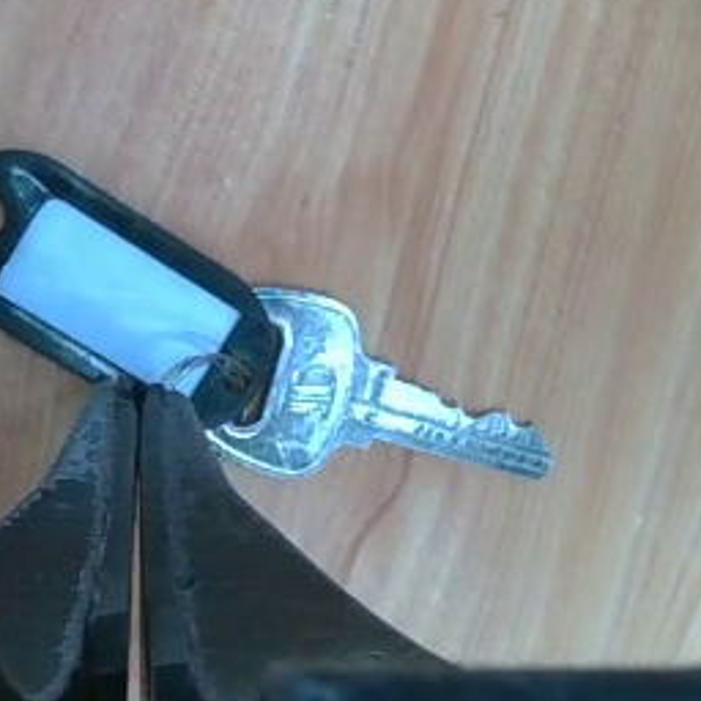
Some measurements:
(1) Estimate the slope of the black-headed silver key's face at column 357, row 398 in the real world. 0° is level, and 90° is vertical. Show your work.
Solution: Normal (right, down, forward): (0.40, 0.12, -0.91)
Up: (0.36, 0.12, -0.93)
Result: 2°
